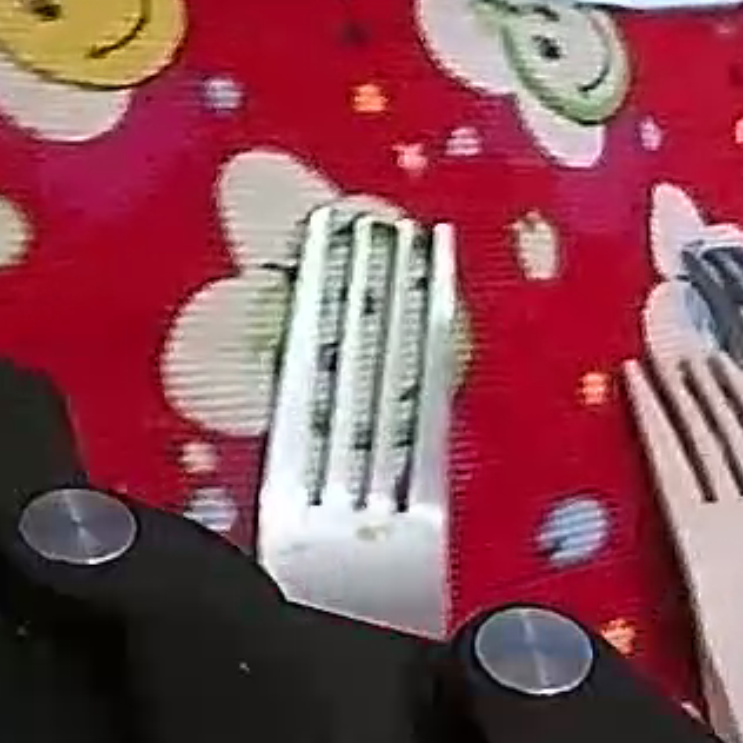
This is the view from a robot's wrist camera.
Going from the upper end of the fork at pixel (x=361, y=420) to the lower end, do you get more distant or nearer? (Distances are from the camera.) nearer
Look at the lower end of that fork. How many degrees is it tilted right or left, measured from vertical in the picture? left by 5°
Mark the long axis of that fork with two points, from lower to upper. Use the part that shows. (x=339, y=635) and (x=374, y=202)
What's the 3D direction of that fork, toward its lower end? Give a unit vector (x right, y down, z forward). (-0.04, 0.96, -0.27)
